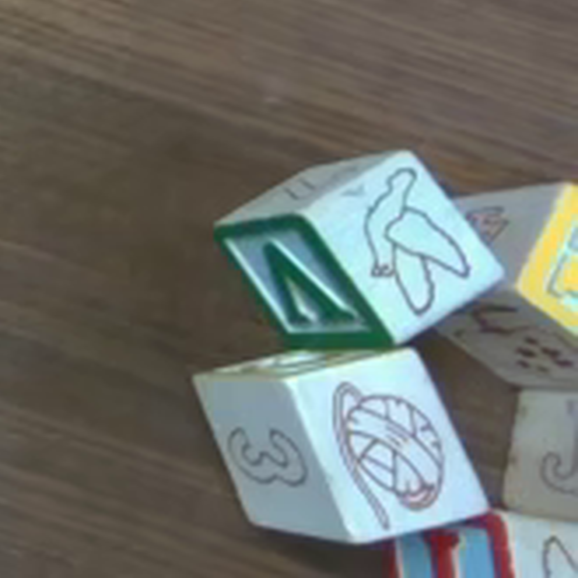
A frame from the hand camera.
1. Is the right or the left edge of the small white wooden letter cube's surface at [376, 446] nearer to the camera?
The left edge.
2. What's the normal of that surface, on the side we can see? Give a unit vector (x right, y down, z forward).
(0.60, -0.12, -0.79)
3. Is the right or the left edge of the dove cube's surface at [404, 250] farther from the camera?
The right edge.
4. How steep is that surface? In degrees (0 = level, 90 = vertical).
0 deg.
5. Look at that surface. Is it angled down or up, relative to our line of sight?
Up.
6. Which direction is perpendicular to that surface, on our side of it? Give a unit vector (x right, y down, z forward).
(0.59, -0.13, -0.79)
